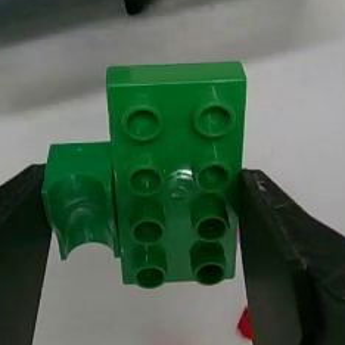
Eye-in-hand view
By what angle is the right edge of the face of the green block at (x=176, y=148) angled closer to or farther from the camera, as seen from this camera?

4° farther from the camera

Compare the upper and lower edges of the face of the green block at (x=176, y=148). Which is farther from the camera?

The lower edge

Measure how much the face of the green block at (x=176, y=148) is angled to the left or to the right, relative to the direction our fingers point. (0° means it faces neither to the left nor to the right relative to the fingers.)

3° to the right

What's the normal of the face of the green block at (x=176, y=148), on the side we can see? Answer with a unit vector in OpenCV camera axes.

[0.05, 0.57, -0.82]

